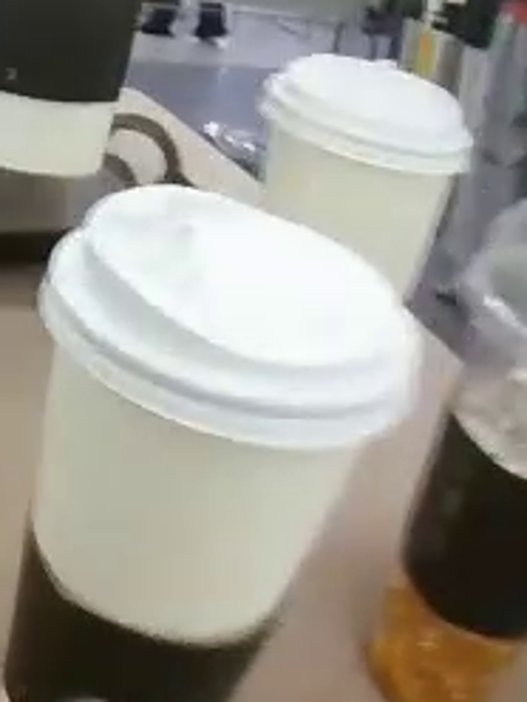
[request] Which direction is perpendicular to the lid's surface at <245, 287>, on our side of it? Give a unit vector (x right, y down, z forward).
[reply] x=0.32, y=-0.82, z=-0.47
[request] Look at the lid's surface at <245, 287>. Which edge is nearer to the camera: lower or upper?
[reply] Lower.
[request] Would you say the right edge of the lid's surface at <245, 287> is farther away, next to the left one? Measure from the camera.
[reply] Yes.
